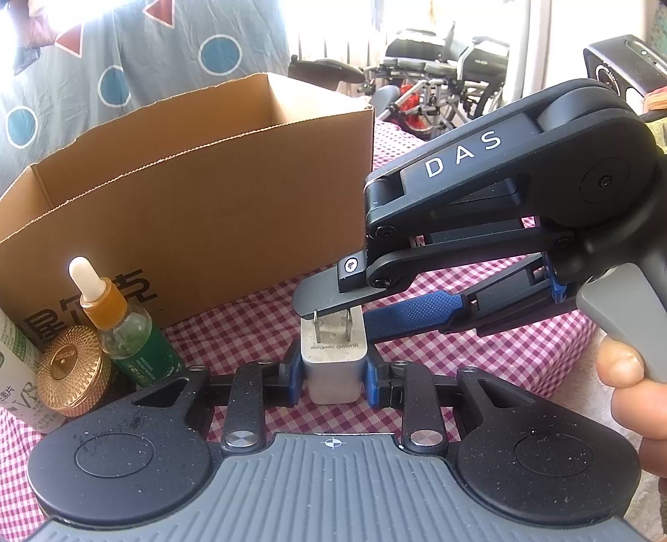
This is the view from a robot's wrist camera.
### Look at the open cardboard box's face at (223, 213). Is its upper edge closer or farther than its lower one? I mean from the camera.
Closer.

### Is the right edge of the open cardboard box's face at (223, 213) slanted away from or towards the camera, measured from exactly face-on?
Away.

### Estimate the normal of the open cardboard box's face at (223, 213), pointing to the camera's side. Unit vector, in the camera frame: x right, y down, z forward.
x=0.45, y=0.64, z=-0.62

